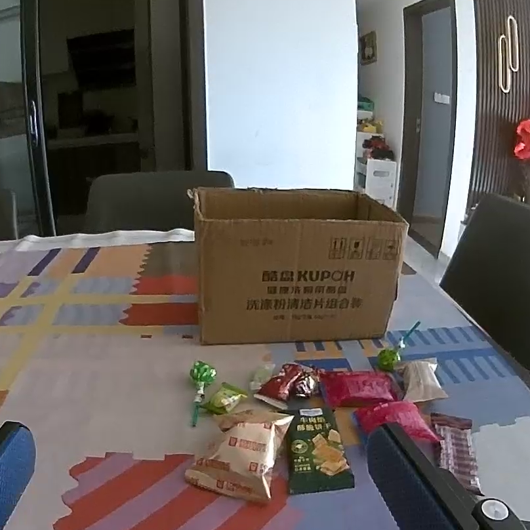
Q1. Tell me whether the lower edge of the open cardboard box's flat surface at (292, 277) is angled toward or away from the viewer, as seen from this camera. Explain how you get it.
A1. Normal (right, down, forward): x=0.14, y=0.41, z=-0.90
Result: Away.

